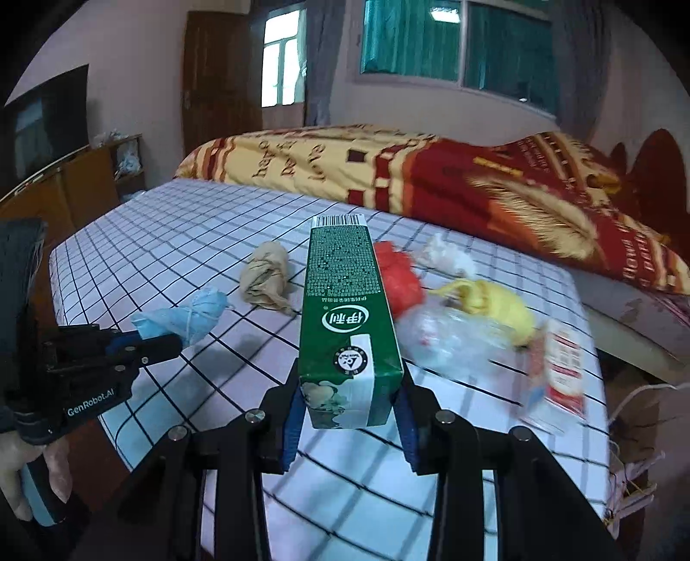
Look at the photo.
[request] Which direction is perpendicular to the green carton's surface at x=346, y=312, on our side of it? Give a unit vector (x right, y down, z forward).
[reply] x=-0.02, y=-0.78, z=-0.63
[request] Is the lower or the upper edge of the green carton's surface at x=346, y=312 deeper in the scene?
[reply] Upper.
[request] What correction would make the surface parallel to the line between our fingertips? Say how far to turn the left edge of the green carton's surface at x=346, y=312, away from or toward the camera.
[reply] Turn it 1° toward the camera.
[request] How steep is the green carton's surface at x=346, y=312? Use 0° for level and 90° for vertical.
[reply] 4°.
